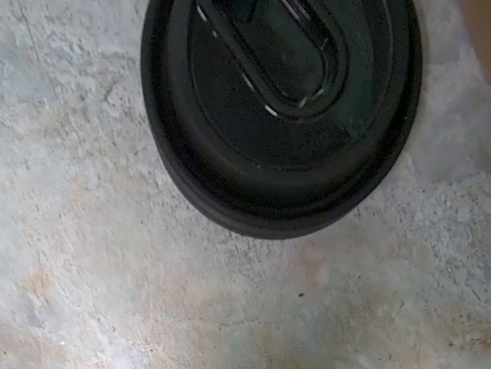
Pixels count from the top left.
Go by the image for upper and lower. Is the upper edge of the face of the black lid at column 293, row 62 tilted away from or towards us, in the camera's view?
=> away from us
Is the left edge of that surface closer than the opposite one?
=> yes
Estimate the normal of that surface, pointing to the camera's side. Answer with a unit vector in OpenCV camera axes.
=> [0.10, -0.22, -0.97]
